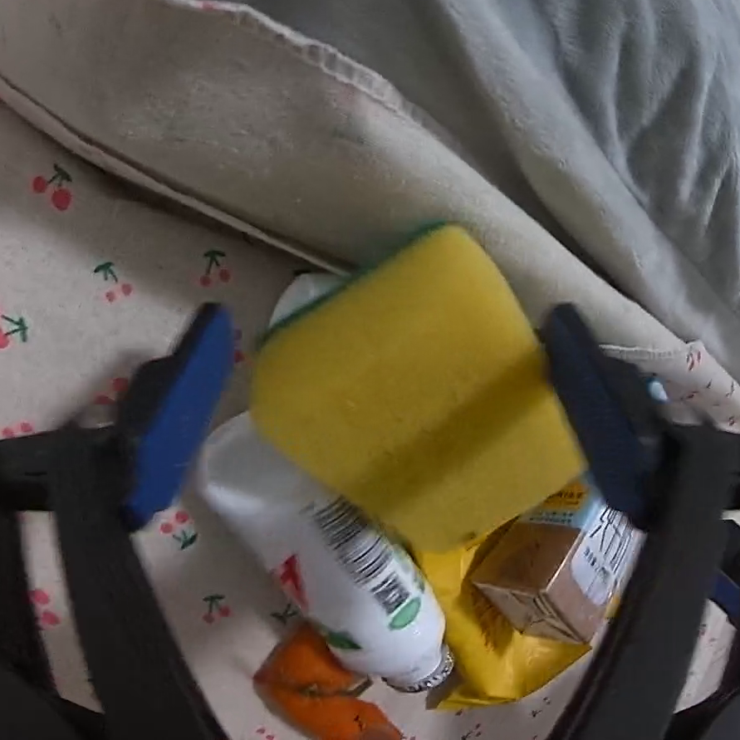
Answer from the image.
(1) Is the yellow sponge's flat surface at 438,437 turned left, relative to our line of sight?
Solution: no
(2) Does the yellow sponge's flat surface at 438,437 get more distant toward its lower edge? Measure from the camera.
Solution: yes
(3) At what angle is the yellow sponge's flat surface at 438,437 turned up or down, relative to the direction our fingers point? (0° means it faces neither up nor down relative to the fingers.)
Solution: down by 2 deg
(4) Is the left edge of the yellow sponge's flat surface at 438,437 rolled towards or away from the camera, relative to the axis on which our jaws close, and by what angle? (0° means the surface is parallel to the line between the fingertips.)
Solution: towards by 11 deg
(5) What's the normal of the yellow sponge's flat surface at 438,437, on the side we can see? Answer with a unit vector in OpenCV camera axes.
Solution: [0.17, 0.61, -0.78]
